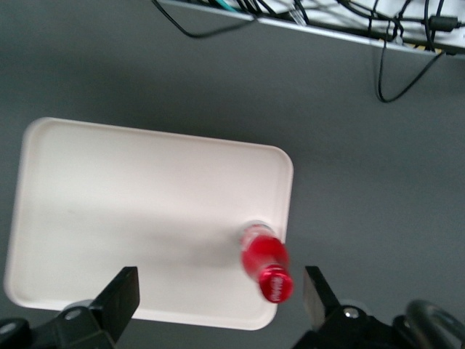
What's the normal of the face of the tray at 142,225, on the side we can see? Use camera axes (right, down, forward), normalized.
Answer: [0.05, -0.01, -1.00]
